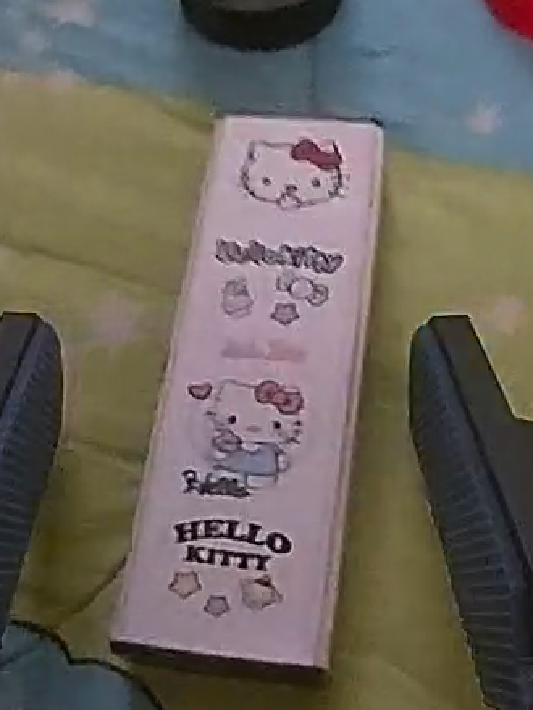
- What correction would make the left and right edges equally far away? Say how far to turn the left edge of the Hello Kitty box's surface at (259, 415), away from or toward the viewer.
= Turn it toward the viewer by 6 degrees.
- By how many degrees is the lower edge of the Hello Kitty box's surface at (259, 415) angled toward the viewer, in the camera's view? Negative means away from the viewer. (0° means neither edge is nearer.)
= 20
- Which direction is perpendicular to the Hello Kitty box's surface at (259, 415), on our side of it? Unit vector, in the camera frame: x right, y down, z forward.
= (-0.09, -0.40, -0.91)
